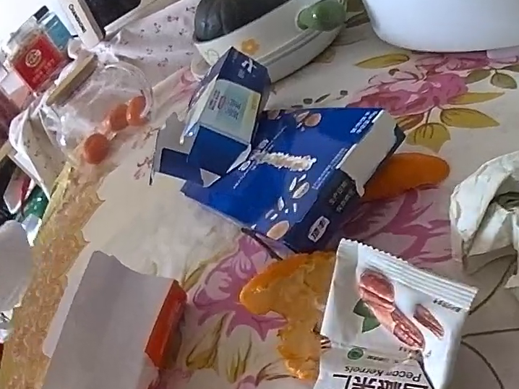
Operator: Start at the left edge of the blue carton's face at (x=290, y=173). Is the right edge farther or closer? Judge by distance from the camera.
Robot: Closer
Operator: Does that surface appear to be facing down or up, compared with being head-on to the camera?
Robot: Up
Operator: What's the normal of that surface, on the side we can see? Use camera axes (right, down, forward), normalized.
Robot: [-0.66, -0.60, -0.45]
